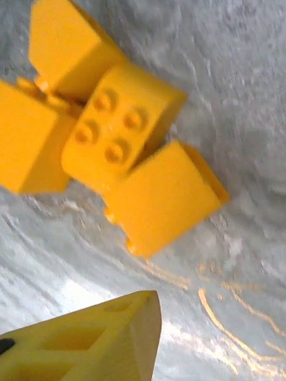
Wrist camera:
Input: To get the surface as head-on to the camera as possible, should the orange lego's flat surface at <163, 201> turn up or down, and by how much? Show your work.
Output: Normal (right, down, forward): [-0.39, 0.03, -0.92]
Result: turn it 4 degrees up
